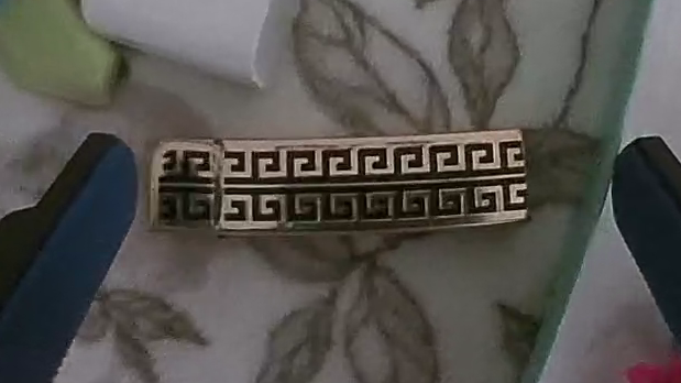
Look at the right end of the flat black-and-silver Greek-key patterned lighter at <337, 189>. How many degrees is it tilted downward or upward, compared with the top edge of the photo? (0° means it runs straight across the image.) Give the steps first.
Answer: Ends: right <528, 178>; left <146, 188>
Result: upward by 1 degree
